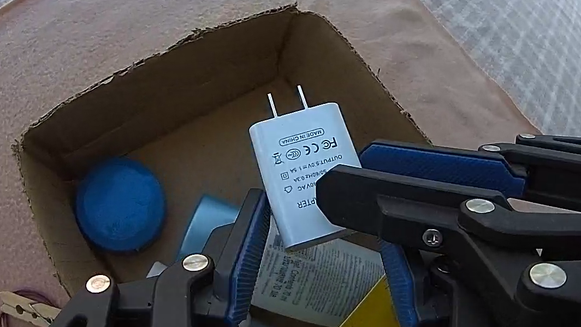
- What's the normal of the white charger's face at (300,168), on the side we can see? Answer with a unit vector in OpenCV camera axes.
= (-0.03, -0.20, -0.98)
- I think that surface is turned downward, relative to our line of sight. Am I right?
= No
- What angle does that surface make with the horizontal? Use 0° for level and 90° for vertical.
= 17 degrees
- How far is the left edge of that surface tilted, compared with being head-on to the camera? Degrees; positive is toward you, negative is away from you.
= 0
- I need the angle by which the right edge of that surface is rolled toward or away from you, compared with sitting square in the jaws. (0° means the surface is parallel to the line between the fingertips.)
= 3 degrees away from me
